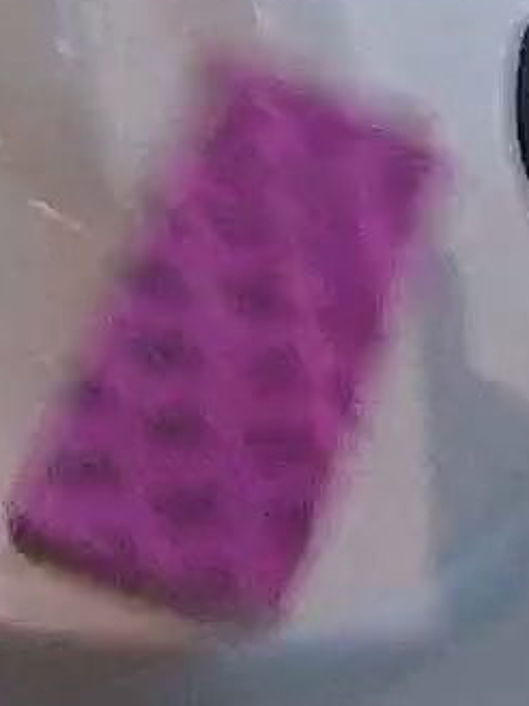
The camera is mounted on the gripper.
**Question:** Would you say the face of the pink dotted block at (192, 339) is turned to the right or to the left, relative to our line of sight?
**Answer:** To the right.

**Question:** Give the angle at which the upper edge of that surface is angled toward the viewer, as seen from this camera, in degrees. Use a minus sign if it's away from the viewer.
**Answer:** -14

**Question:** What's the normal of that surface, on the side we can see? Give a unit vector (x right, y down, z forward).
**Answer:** x=0.19, y=-0.24, z=-0.95

